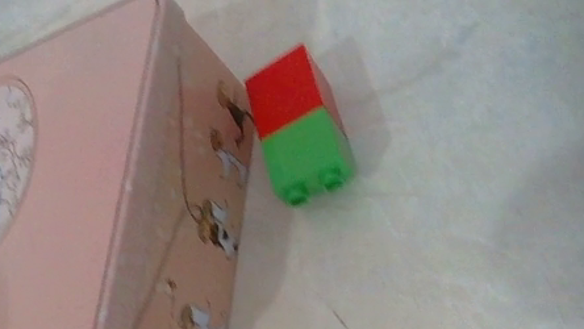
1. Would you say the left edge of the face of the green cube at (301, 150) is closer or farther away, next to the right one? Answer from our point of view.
Farther away.
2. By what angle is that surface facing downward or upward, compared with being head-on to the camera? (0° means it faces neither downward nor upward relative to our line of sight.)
Upward by 27°.
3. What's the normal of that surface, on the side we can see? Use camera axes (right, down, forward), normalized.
x=-0.42, y=-0.39, z=-0.82
